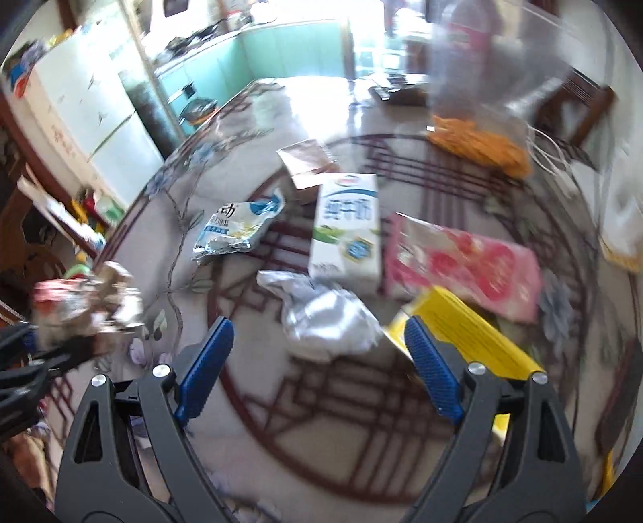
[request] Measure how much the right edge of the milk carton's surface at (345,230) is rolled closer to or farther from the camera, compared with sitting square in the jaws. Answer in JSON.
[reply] {"direction": "closer", "degrees": 6}
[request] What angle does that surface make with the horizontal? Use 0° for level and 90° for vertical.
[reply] 1 degree
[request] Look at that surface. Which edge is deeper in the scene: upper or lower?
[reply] The upper edge
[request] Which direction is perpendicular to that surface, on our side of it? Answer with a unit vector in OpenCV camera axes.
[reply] x=-0.10, y=-0.49, z=-0.87
